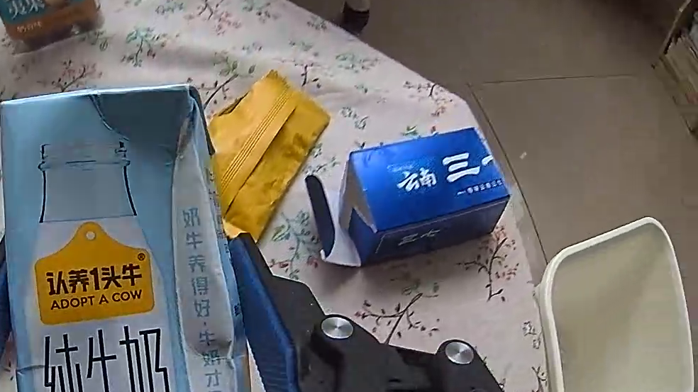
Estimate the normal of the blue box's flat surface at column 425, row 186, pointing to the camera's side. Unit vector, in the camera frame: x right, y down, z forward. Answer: [0.23, -0.47, -0.85]
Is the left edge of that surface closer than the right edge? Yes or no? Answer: Yes
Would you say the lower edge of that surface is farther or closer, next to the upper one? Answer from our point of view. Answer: Closer
